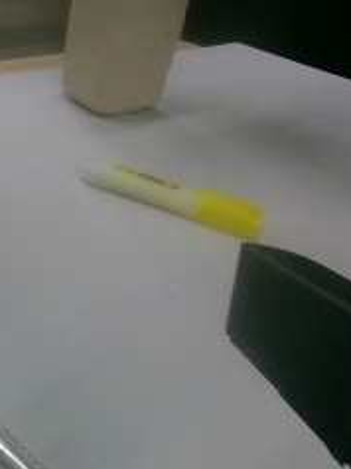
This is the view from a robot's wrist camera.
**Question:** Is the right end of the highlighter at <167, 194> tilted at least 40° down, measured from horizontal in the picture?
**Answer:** no

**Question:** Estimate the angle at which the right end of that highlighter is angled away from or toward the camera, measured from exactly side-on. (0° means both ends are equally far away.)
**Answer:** 3° toward

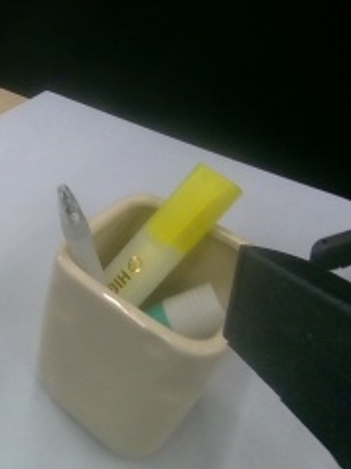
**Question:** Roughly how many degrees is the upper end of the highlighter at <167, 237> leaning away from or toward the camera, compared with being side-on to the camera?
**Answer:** 7° toward

